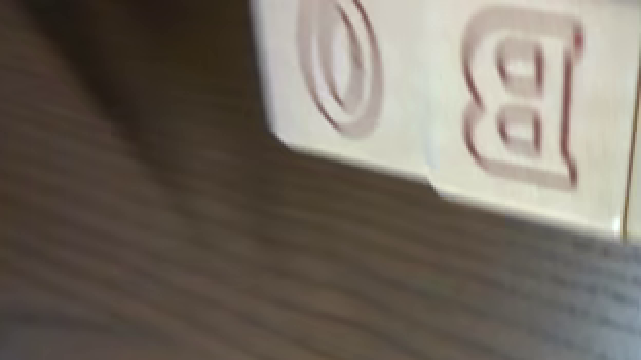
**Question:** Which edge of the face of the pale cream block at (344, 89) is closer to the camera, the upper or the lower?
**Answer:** upper

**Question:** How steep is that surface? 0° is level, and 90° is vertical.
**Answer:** 1°

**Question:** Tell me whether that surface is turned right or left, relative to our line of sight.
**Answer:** left

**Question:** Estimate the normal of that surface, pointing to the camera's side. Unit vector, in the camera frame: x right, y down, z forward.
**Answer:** (-0.73, 0.21, -0.65)

